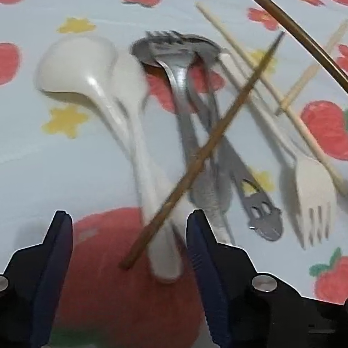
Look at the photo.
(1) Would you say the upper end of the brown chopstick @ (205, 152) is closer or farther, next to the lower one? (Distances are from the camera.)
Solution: farther
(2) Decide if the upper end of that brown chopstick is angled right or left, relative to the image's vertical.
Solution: right
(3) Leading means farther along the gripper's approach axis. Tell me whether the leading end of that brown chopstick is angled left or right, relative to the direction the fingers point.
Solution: right
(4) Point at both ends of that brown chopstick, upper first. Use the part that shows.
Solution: (282, 31) and (121, 268)
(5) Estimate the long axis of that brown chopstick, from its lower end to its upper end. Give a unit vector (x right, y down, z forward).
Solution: x=0.52, y=-0.70, z=0.49
